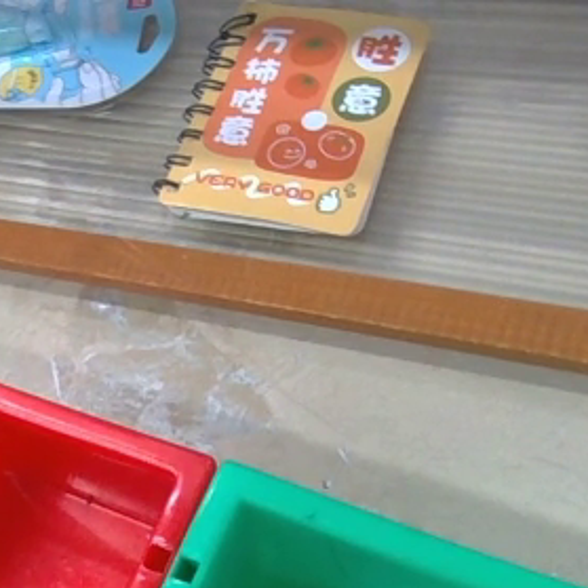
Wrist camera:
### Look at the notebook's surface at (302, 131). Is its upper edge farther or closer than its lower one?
Farther

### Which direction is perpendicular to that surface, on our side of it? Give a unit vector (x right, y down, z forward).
x=-0.06, y=-0.54, z=-0.84

